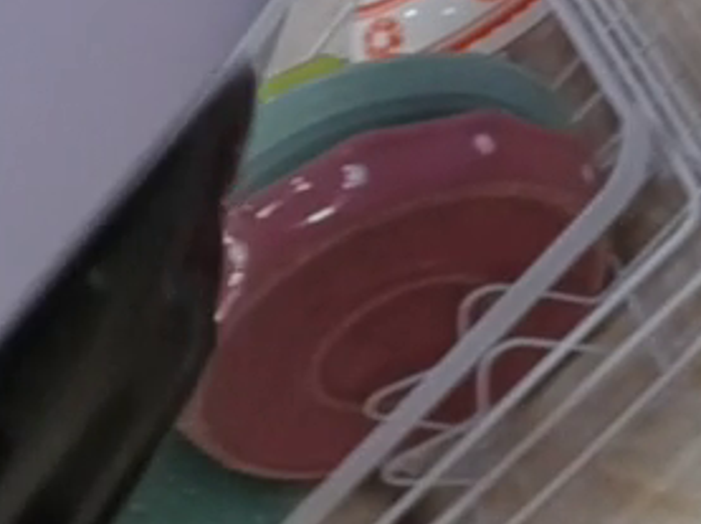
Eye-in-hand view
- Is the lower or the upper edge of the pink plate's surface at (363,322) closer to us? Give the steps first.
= Normal (right, down, forward): [0.32, 0.70, -0.64]
Result: The upper edge
